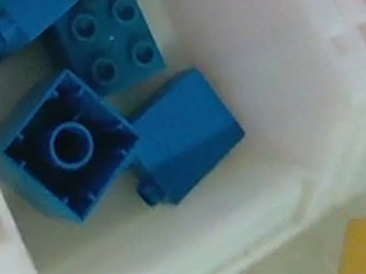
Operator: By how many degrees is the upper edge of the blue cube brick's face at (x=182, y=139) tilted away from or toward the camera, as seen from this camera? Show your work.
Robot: Normal (right, down, forward): [0.46, -0.04, -0.89]
Result: away from the camera by 2 deg
